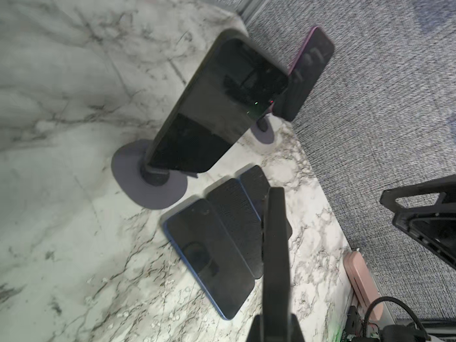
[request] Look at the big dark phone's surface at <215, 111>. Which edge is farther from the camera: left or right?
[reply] Right
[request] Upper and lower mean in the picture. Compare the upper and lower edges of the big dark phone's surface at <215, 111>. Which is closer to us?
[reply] Upper
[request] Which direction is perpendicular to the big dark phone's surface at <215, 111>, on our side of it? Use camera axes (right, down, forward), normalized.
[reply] x=0.27, y=0.84, z=-0.46
